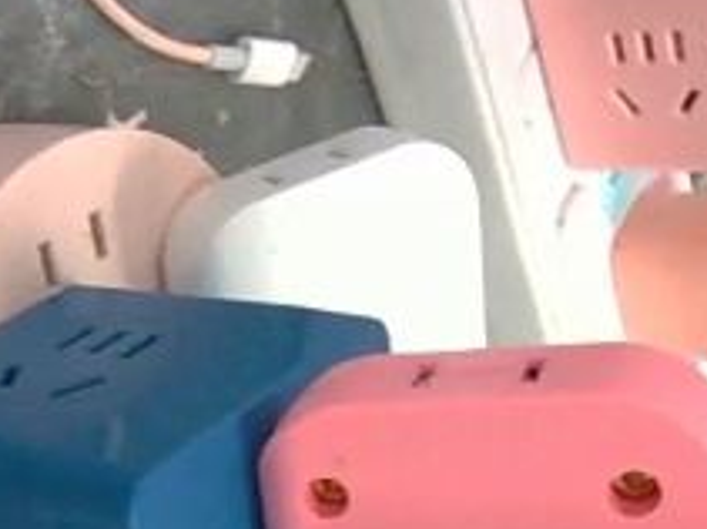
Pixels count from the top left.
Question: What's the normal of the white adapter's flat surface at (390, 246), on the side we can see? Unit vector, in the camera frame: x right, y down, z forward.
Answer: [0.73, 0.16, -0.66]

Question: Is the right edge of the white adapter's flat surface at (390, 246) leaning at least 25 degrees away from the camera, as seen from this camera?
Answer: Yes

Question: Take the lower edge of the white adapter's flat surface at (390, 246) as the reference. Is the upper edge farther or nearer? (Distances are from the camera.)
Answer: Nearer

